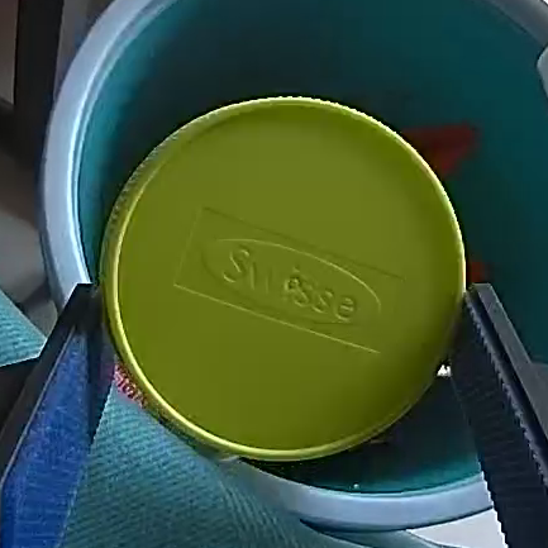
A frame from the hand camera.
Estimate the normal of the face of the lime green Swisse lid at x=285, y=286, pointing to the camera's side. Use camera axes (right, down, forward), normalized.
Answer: [0.19, 0.02, -0.98]
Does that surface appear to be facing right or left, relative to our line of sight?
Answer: Right
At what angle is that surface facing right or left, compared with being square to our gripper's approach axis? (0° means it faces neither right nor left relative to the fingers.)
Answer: 11 deg right
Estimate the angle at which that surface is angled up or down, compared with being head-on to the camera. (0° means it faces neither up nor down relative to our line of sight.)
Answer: 2 deg down
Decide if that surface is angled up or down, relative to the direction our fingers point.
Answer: Up
